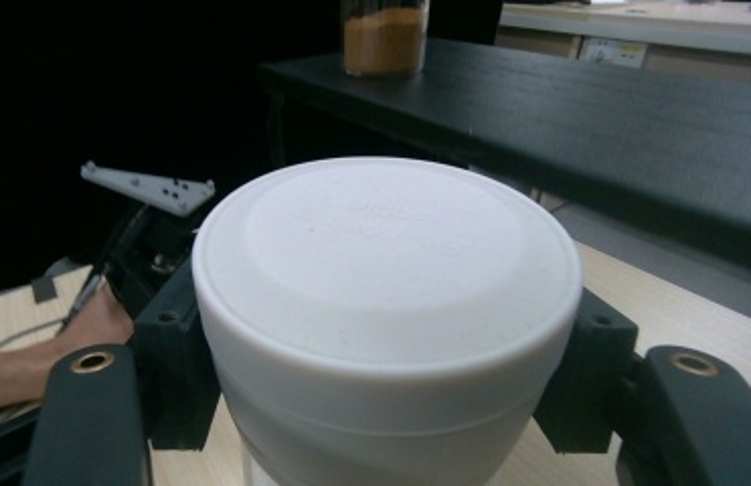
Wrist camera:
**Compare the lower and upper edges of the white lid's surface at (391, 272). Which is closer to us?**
lower

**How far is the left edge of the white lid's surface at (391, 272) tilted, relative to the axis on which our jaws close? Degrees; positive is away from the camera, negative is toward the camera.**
0

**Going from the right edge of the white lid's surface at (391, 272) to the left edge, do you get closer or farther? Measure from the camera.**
closer

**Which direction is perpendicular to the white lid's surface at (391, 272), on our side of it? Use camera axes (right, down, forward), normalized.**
x=0.07, y=-0.80, z=-0.59

